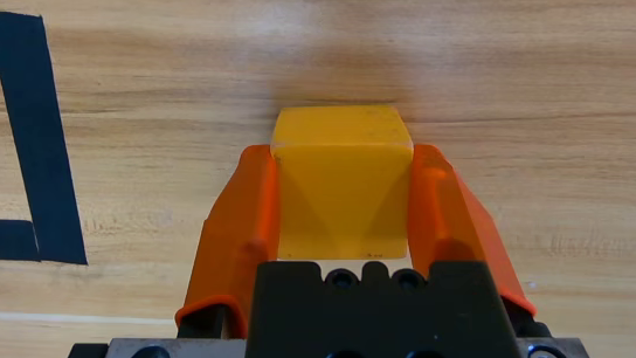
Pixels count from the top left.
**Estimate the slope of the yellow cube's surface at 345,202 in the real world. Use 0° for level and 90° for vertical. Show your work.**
Normal (right, down, forward): (-0.03, 0.51, -0.86)
Up: (-0.04, 0.44, -0.90)
Result: 5°.

